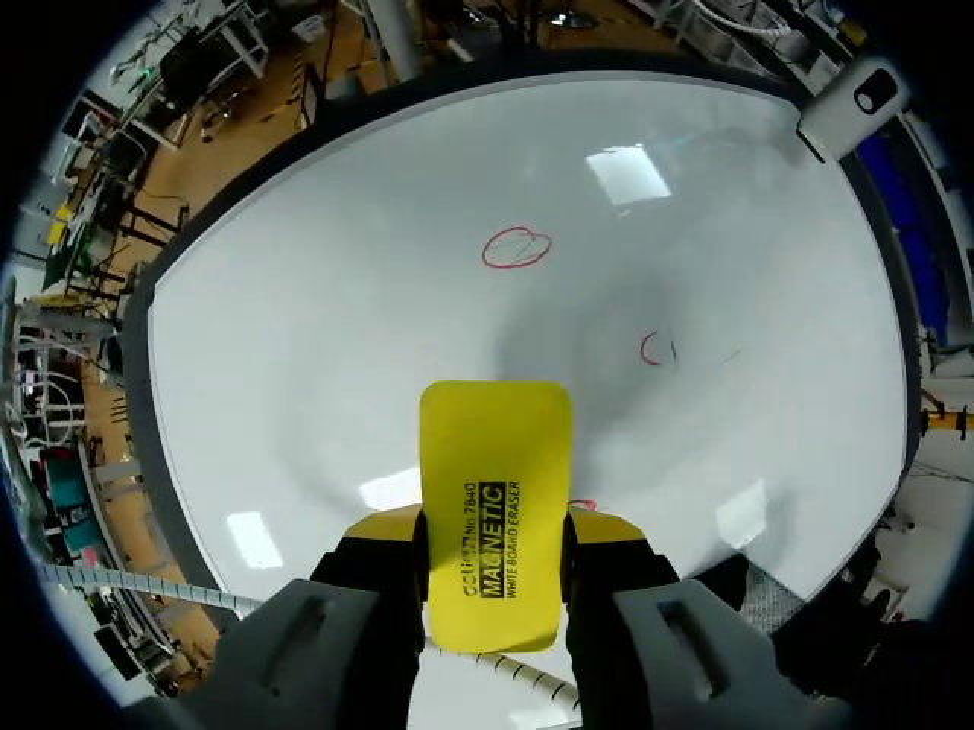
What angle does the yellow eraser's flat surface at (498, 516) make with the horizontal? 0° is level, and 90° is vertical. 8°
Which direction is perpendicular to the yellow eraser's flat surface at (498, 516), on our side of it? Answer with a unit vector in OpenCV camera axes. [-0.02, -0.17, -0.99]
